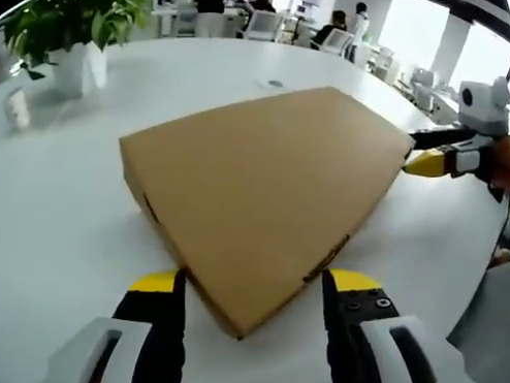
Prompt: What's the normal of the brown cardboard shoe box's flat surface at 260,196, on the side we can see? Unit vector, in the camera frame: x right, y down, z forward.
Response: (0.17, -0.63, -0.76)

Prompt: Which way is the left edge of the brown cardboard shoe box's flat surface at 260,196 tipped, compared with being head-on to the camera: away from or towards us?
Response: Towards.

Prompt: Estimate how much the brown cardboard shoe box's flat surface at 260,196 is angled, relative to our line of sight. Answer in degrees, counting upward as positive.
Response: 38

